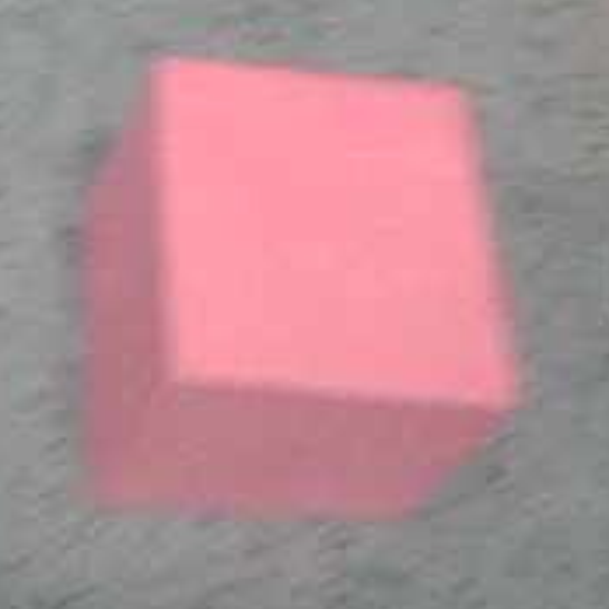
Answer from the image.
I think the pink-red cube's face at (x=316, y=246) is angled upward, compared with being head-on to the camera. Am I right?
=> yes
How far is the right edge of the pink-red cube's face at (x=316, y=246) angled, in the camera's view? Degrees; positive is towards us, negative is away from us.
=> -20
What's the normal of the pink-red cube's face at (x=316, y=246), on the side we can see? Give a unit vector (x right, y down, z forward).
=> [0.31, -0.40, -0.86]
